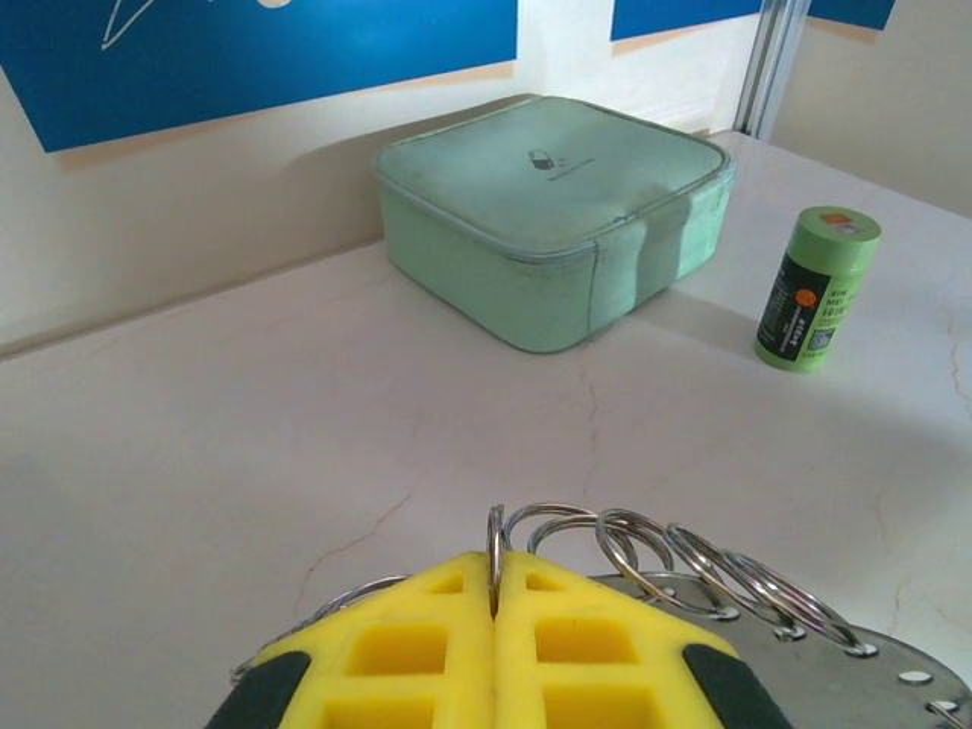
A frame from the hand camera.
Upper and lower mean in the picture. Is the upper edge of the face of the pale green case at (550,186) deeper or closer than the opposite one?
Deeper.
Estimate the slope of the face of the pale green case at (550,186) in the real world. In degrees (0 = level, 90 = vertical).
1°.
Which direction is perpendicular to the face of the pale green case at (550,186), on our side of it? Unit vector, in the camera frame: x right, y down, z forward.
x=-0.01, y=-0.74, z=-0.67
